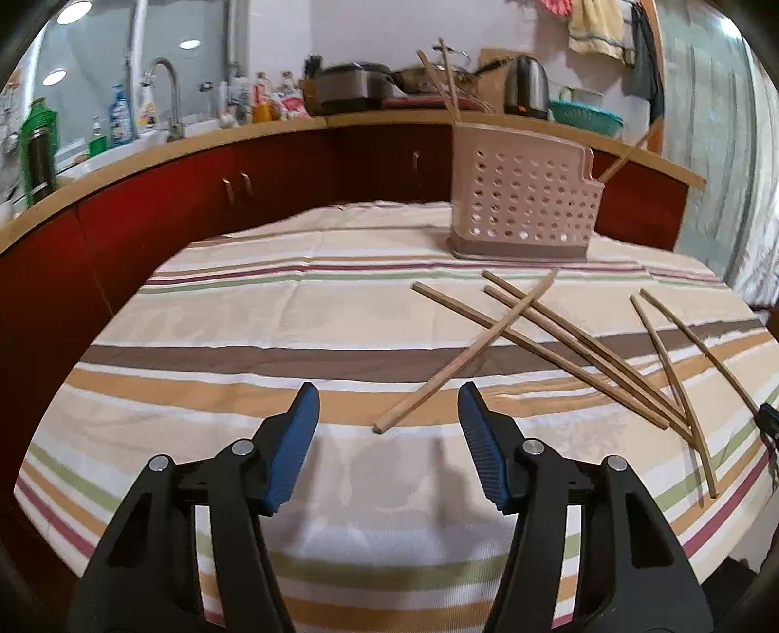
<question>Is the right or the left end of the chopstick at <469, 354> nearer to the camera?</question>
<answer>left</answer>
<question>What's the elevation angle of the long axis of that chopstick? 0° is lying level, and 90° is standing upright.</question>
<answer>1°</answer>
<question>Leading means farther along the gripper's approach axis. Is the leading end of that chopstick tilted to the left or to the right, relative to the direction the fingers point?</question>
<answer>right</answer>
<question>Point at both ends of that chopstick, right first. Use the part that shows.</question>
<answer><558, 270> and <373, 431></answer>
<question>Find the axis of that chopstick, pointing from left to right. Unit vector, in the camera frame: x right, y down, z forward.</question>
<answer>(0.74, -0.43, 0.52)</answer>
